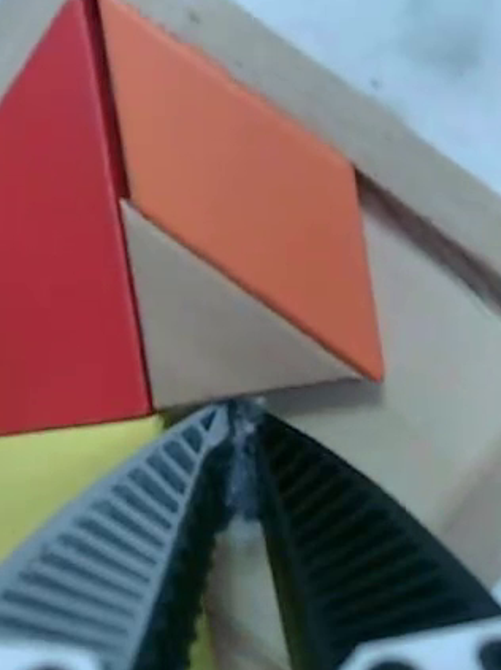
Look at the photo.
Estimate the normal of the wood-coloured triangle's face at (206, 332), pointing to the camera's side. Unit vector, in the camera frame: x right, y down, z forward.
(-0.11, 0.22, -0.97)

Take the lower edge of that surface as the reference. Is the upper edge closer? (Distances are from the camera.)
Yes.

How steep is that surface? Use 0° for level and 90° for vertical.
2 degrees.

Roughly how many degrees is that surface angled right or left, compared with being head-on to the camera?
10 degrees left.

